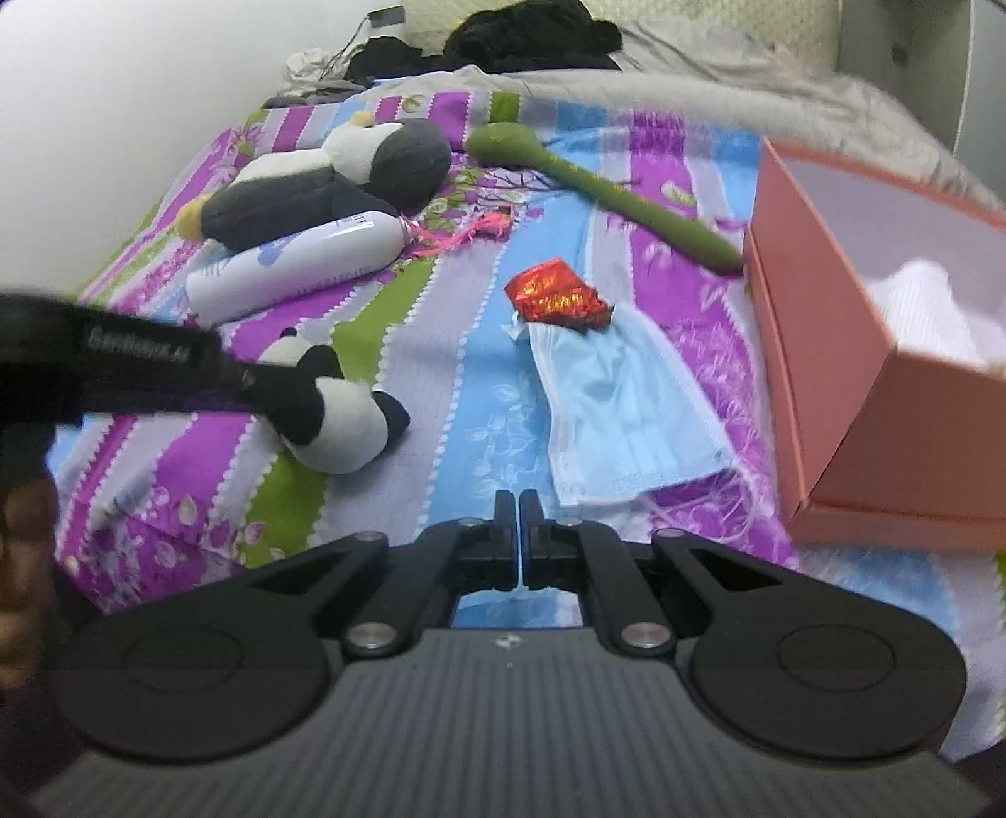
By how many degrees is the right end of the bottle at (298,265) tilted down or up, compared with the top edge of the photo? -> Up by 20°.
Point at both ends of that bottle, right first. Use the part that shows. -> (409,229) and (191,308)
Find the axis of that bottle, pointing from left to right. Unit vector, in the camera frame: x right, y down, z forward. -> x=0.89, y=-0.36, z=0.27
